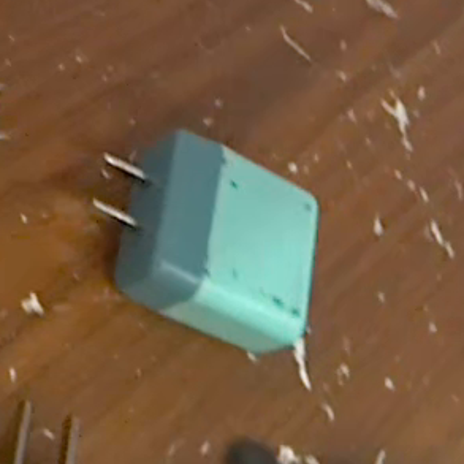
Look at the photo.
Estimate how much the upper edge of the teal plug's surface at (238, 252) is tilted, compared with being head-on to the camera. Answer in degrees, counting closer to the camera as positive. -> -13
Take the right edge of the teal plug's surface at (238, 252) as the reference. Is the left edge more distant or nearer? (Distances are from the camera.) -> nearer
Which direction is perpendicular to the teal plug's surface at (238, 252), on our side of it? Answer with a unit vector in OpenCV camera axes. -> x=0.55, y=-0.21, z=-0.81
